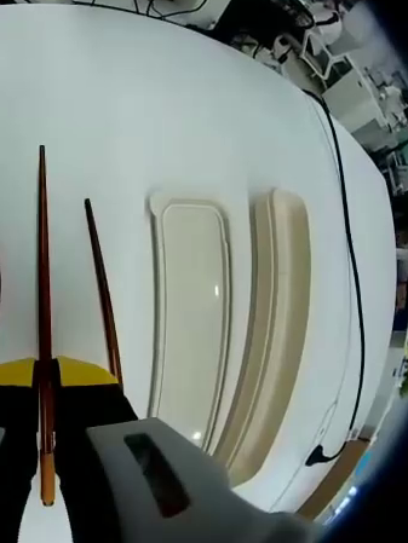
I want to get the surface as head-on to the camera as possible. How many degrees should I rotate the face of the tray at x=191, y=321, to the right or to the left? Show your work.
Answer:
Normal (right, down, forward): x=0.57, y=-0.05, z=-0.82
Result: turn it 33 degrees to the left
